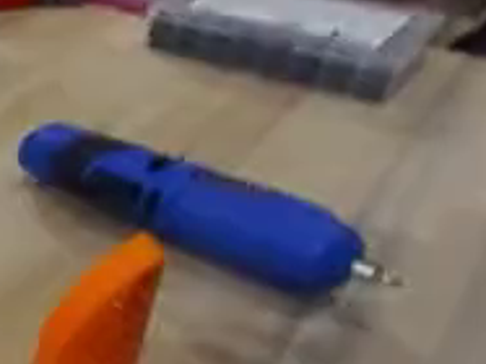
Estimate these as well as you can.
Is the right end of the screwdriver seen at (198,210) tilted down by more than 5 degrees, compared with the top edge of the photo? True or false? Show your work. Ends: right (396,290); left (23,139)
Result: true
